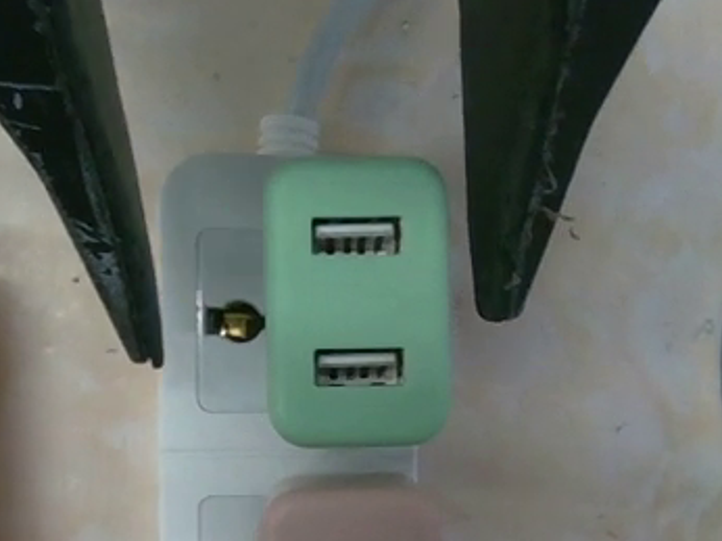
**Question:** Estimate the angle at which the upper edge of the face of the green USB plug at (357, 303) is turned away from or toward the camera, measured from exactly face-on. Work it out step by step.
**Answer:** Normal (right, down, forward): (0.06, -0.14, -0.99)
Result: away from the camera by 6 degrees

